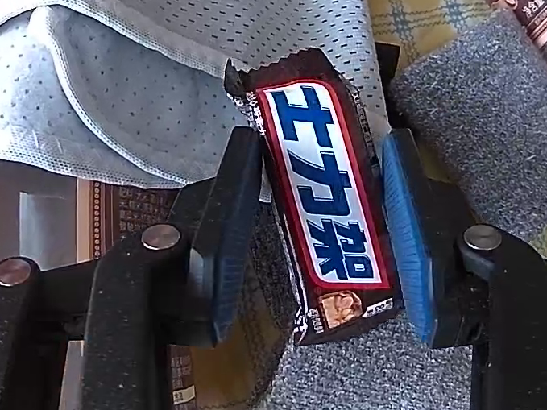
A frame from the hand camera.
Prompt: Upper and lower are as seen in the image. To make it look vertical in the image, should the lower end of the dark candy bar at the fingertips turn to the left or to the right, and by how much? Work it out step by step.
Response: Ends: lower (362, 333); upper (290, 51)
Result: turn it to the left by 14°

